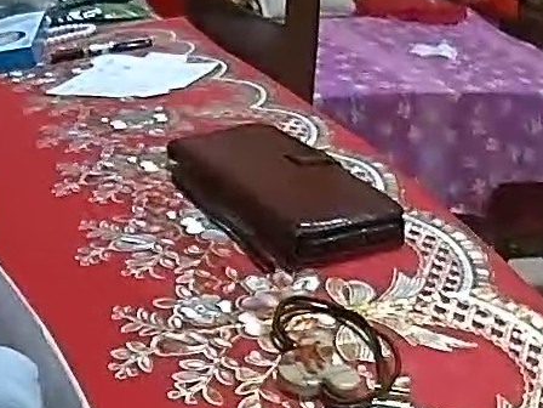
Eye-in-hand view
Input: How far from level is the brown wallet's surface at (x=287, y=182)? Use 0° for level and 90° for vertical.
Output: 0°.
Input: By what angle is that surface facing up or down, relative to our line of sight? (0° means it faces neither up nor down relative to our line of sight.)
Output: 67° up.
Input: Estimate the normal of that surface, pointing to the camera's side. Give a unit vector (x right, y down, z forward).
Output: x=-0.02, y=-0.91, z=-0.42
